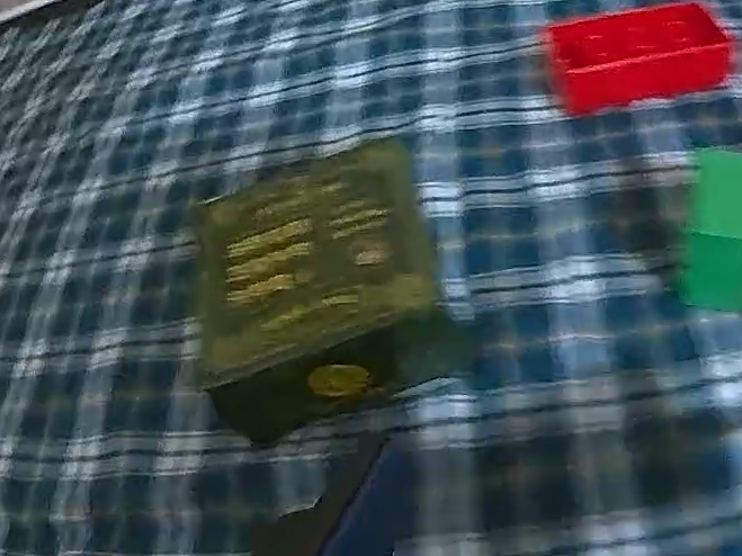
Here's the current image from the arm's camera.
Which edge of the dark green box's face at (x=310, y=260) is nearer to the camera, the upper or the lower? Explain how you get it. Normal (right, down, forward): x=-0.31, y=-0.59, z=-0.74
Result: The lower edge.
